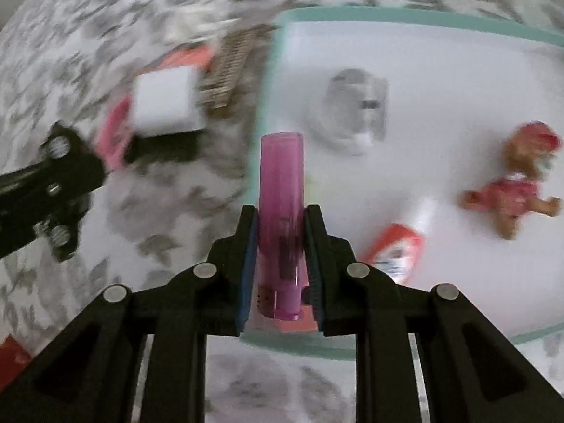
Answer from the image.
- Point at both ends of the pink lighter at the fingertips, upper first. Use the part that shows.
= (281,132) and (280,320)
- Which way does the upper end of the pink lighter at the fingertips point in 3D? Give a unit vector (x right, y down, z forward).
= [0.00, -1.00, 0.01]
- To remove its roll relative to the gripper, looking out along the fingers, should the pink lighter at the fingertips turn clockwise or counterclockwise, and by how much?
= 0°
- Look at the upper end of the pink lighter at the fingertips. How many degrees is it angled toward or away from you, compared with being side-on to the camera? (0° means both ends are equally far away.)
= 3° toward
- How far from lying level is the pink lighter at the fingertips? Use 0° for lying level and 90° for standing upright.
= 10°
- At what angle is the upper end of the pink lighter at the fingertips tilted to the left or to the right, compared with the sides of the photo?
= 0°
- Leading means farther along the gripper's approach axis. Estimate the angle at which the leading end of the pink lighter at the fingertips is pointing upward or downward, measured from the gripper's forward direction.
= 60° up
